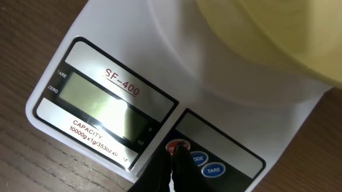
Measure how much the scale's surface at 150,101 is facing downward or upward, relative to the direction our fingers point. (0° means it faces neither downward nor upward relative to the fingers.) up by 16°
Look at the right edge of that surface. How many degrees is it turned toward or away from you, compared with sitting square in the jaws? away by 4°
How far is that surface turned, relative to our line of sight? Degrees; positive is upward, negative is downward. -12
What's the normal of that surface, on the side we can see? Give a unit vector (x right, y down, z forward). [0.05, 0.18, -0.98]
